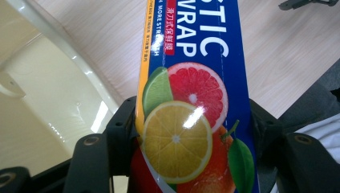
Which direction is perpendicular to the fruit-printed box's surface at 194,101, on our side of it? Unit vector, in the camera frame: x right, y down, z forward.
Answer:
[0.04, -0.31, -0.95]
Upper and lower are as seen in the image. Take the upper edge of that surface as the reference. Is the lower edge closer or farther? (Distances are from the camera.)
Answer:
closer
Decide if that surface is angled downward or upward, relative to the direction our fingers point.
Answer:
up
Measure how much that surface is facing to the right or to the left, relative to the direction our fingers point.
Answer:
right by 3°
